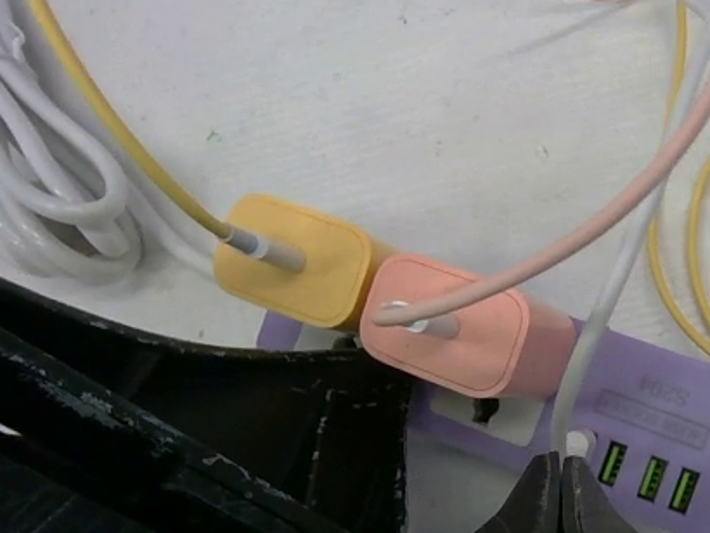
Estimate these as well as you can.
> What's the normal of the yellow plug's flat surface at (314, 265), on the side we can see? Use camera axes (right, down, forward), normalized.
(-0.46, -0.18, -0.87)
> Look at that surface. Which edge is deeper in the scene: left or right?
the left edge
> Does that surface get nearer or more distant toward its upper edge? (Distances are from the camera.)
more distant
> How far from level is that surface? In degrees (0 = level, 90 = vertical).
2 degrees
